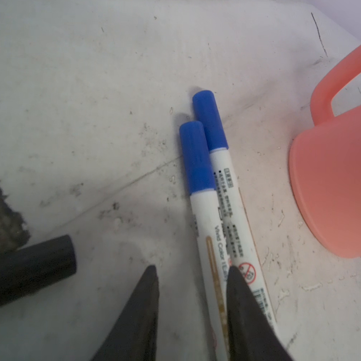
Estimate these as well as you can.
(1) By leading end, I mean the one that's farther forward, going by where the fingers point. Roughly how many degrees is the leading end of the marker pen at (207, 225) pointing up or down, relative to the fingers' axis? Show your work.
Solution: Ends: upper (191, 121); lower (228, 360)
Axis, lower to upper (right, down, forward): x=-0.15, y=-0.98, z=0.15
Fingers: x=0.04, y=-0.57, z=0.82
Result: 47 degrees up
